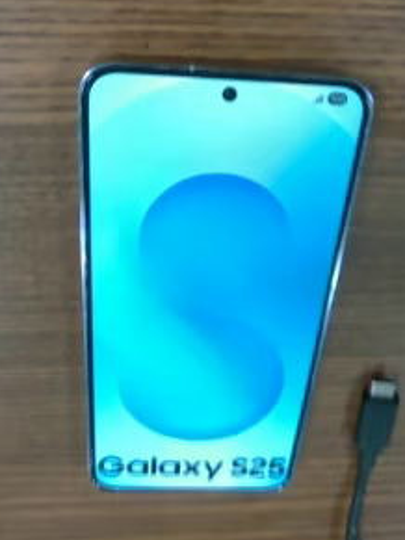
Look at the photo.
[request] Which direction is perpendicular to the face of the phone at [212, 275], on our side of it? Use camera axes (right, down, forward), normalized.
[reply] [0.05, 0.53, -0.85]
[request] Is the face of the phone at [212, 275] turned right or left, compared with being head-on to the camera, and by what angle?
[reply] 5° right.
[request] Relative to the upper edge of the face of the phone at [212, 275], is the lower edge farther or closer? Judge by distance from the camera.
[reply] Farther.
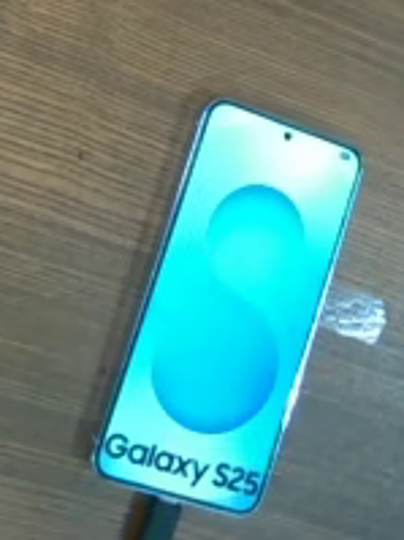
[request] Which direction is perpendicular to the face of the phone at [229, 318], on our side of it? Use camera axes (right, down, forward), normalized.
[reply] [0.38, 0.18, -0.91]
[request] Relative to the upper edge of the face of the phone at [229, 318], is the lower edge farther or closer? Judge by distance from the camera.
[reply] Farther.
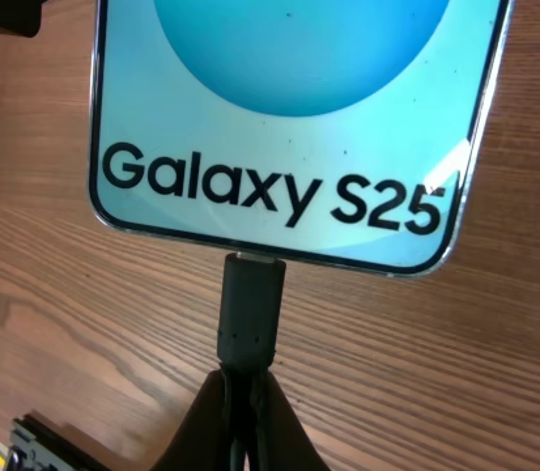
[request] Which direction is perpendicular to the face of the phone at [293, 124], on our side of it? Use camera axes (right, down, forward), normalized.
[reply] [-0.11, 0.18, -0.98]
